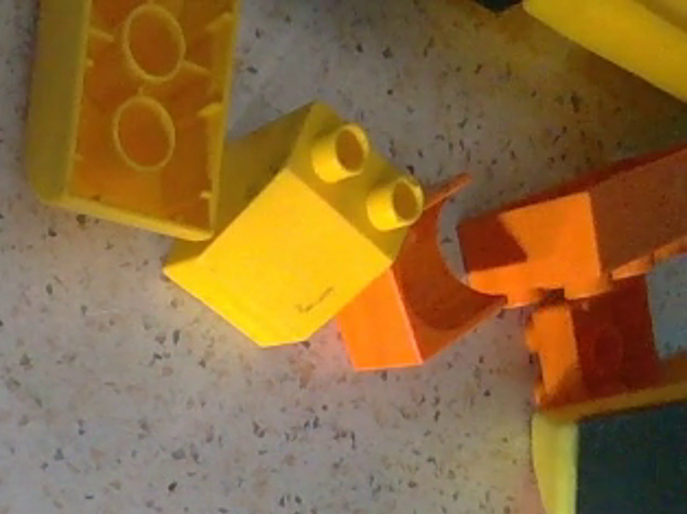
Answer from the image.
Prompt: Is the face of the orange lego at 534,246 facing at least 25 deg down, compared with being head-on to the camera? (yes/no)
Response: No

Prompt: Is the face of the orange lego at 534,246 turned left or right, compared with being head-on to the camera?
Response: Left

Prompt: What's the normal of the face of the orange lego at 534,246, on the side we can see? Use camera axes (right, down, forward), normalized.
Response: (-0.65, 0.23, -0.72)

